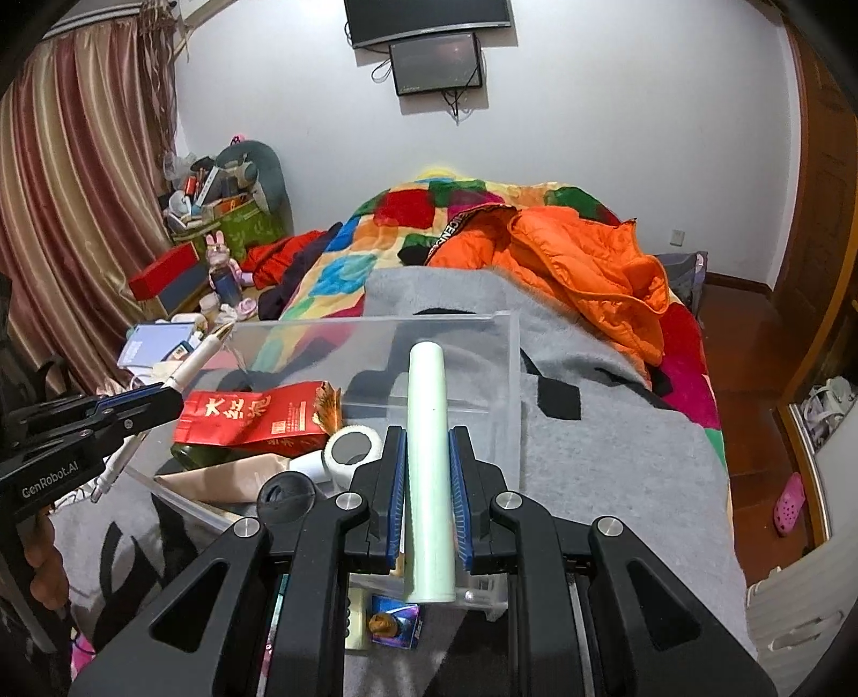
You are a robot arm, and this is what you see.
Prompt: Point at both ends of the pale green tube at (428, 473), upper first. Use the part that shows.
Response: (426, 342) and (429, 602)

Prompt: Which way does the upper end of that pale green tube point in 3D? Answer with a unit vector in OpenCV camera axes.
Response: x=-0.02, y=-0.70, z=0.71

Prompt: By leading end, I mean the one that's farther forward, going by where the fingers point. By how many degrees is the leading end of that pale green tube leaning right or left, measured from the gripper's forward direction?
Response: 0 deg

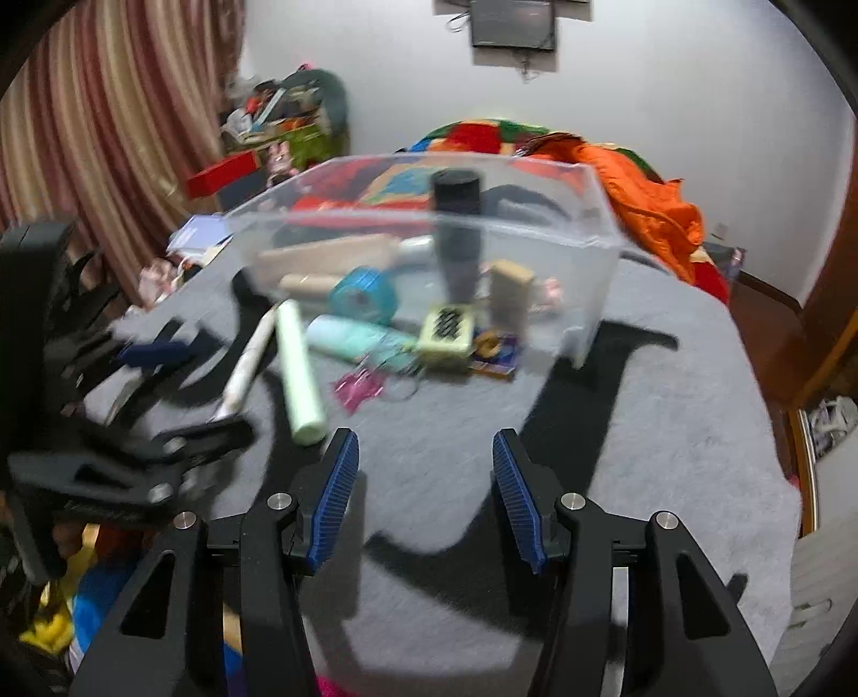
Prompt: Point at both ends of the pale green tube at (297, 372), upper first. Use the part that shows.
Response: (285, 300) and (312, 444)

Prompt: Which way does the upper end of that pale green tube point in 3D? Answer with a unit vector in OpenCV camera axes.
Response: x=-0.41, y=-0.61, z=0.68

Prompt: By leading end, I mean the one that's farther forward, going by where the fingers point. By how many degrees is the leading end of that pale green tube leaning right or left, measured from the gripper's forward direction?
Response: 26 deg left

